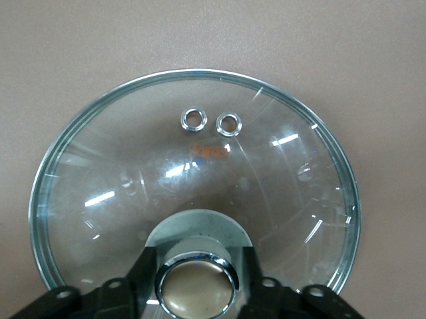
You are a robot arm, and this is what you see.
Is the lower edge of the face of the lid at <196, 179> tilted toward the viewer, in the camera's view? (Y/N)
N
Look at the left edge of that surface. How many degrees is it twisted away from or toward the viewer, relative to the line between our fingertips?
Toward by 3°
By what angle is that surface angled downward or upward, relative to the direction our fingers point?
Down by 8°
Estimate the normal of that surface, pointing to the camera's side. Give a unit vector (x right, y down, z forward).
[0.04, 0.22, -0.98]
